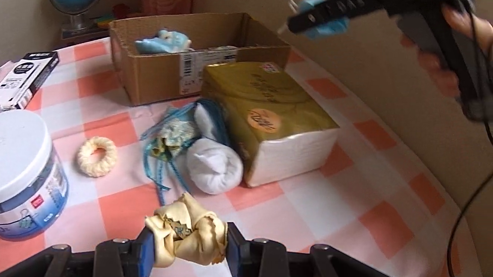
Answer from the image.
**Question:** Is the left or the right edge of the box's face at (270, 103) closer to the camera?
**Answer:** left

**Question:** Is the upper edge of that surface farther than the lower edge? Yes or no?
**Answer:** yes

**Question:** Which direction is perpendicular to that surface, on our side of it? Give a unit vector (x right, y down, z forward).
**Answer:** [0.18, -0.72, -0.67]

